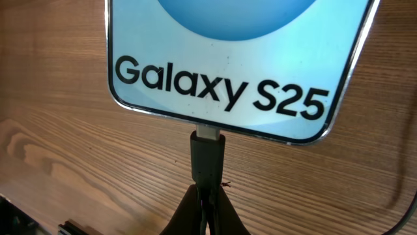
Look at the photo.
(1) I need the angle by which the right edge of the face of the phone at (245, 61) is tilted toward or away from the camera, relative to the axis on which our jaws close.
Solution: toward by 12 deg
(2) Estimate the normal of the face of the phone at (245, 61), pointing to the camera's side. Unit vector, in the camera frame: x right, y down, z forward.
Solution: [-0.21, 0.25, -0.95]
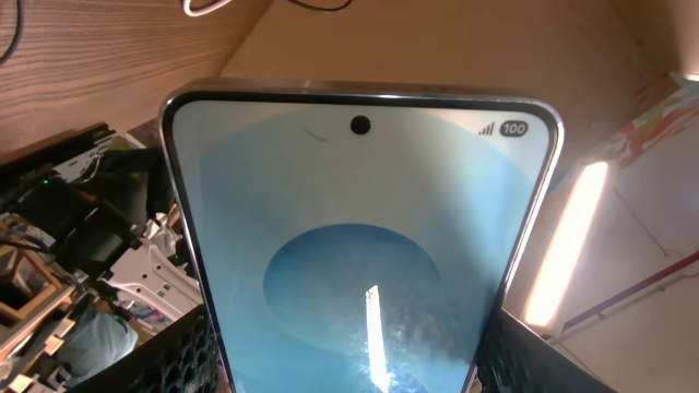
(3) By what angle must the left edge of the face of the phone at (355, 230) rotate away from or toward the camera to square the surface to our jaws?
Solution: turn it toward the camera by 1 deg
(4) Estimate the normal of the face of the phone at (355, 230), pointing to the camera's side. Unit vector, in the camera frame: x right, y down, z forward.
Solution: [-0.02, 0.48, -0.88]
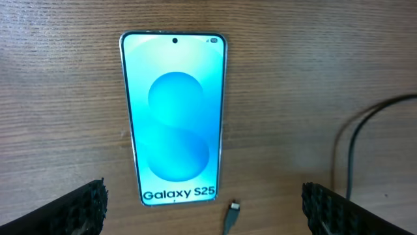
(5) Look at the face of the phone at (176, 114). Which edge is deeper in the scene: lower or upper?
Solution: lower
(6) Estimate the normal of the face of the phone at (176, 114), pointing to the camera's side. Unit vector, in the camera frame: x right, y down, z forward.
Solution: [0.16, 0.38, -0.91]
